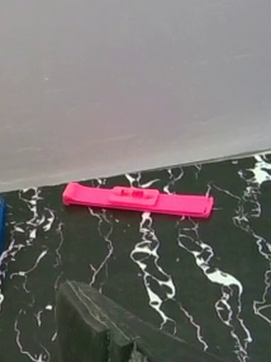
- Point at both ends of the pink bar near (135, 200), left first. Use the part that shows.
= (62, 193) and (213, 208)
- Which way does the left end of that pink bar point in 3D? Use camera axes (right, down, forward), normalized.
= (-0.97, -0.10, 0.23)
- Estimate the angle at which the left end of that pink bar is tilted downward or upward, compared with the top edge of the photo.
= 6 deg up.
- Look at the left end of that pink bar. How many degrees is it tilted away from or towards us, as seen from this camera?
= 13 deg away.
